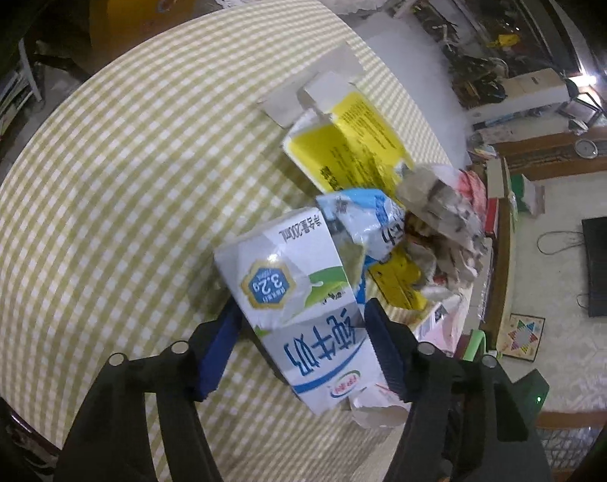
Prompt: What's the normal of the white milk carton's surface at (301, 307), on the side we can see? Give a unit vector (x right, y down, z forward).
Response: [0.28, 0.10, -0.95]

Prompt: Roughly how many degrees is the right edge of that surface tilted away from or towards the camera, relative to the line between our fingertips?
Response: Away by 16°.

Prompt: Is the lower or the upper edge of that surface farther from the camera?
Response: Lower.

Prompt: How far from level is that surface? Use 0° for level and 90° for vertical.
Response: 19°.

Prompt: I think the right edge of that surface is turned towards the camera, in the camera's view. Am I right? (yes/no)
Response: No.

